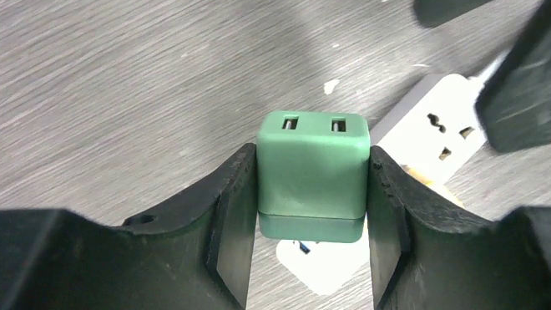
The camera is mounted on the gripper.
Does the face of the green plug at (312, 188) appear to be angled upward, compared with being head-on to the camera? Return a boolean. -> false
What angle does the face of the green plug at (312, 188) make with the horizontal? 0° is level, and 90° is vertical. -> 18 degrees
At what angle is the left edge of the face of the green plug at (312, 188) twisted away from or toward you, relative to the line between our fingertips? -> away by 4 degrees
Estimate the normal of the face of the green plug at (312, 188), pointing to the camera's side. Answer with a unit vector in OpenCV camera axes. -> [-0.17, 0.46, -0.87]
